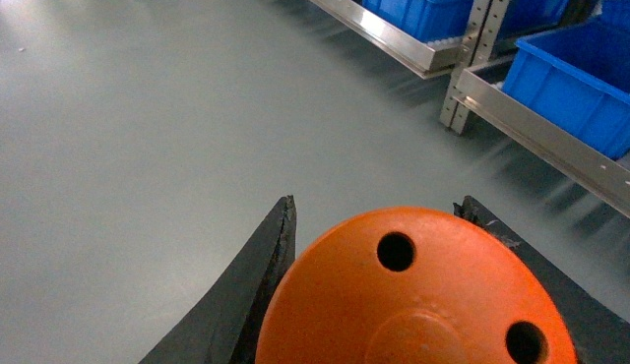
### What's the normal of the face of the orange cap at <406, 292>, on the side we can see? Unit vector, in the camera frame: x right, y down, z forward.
[-0.08, -0.29, -0.95]

